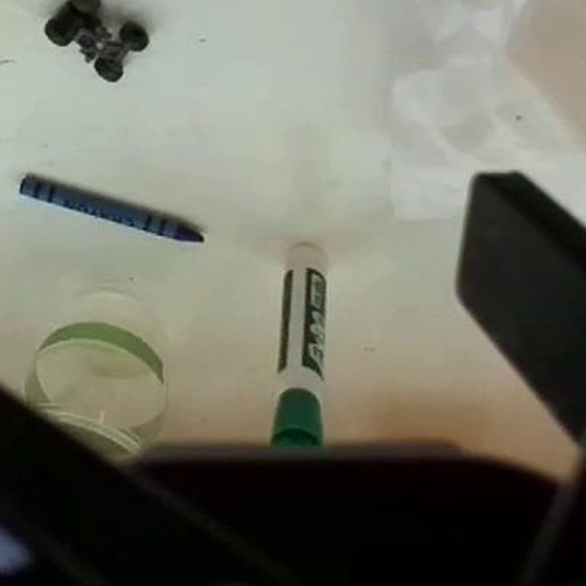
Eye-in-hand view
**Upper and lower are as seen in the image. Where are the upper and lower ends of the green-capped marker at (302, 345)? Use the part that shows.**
(308, 245) and (295, 450)

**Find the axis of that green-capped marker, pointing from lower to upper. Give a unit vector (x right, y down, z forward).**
[0.06, -0.59, 0.80]

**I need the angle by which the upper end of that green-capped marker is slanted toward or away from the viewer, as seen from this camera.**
Away by 52 degrees

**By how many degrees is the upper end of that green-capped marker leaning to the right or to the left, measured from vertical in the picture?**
Right by 4 degrees

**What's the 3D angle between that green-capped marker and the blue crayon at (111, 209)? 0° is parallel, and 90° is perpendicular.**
88 degrees

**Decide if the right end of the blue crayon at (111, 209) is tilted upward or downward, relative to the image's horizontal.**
Down

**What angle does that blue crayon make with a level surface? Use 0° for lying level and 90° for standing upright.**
0 degrees

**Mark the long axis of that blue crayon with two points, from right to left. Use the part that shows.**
(204, 237) and (20, 182)

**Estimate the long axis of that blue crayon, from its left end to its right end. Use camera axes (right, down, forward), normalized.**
[0.95, 0.26, 0.16]

